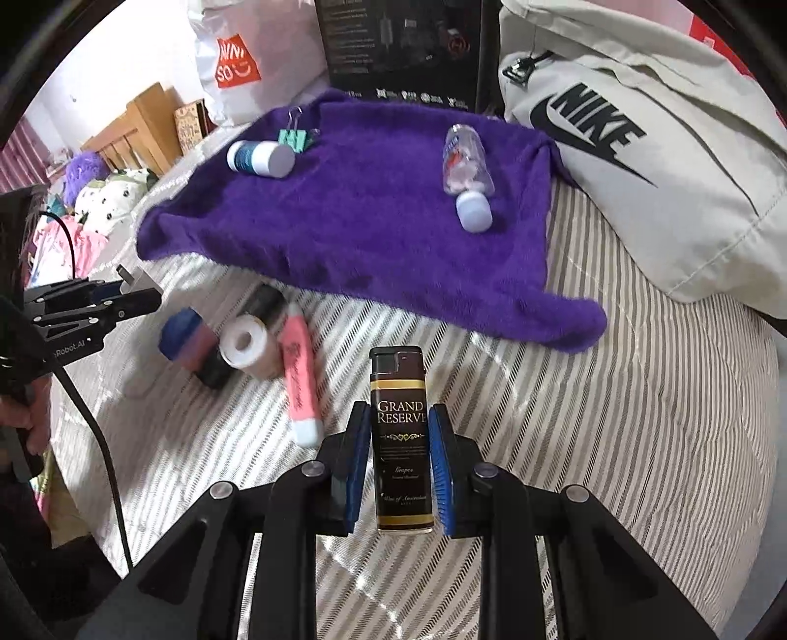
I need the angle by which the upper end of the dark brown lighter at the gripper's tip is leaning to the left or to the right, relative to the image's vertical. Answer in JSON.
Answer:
{"direction": "left", "degrees": 2}
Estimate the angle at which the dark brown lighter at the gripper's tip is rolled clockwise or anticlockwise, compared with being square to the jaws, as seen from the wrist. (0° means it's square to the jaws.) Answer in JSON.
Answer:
{"direction": "anticlockwise", "degrees": 2}
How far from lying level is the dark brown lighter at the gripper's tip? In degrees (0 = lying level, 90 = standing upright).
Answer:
1 deg.
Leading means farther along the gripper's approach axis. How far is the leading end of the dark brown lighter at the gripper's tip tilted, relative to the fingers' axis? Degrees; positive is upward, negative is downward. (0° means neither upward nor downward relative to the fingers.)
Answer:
51
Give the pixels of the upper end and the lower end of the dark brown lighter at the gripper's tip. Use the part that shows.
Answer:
x=399, y=345 and x=404, y=533
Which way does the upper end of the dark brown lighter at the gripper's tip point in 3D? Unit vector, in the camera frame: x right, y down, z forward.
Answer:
(-0.02, -0.89, 0.45)
